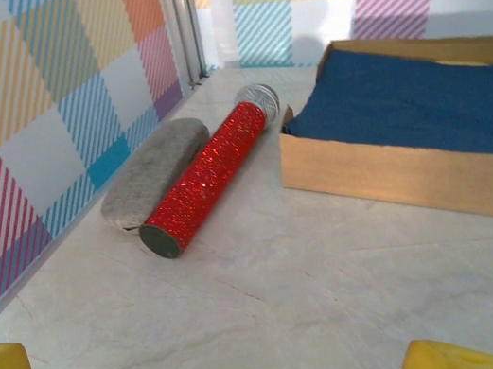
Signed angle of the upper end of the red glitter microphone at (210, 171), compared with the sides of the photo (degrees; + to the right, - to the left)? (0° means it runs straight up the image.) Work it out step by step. Ends: upper (270, 87); lower (153, 251)
Result: 35
